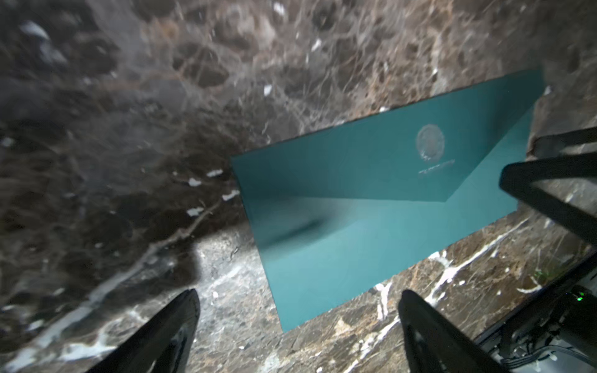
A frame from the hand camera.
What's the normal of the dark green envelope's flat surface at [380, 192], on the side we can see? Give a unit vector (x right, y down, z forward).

[0.34, 0.30, -0.89]

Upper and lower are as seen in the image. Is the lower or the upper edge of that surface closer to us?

the upper edge

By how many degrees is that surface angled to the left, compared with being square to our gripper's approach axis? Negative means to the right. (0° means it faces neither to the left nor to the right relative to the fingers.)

-19

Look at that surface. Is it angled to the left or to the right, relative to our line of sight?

to the right

